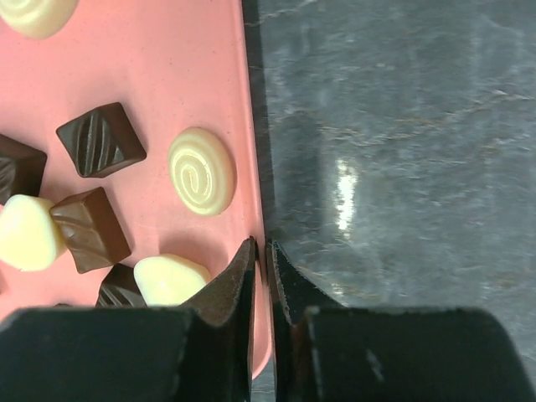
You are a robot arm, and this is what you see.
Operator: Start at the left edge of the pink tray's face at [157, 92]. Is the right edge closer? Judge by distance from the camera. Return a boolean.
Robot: true
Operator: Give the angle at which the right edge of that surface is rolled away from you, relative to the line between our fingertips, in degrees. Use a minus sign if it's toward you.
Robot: -10
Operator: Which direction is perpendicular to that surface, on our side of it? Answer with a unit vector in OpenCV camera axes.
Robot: x=-0.17, y=0.23, z=-0.96
